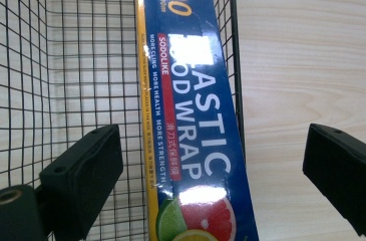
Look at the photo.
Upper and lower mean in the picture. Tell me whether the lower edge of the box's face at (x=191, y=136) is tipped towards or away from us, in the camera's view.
towards us
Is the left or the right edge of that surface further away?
the right edge
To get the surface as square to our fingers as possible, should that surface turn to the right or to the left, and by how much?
turn it 11° to the left
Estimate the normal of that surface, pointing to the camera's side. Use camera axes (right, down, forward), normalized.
x=0.12, y=-0.31, z=-0.94
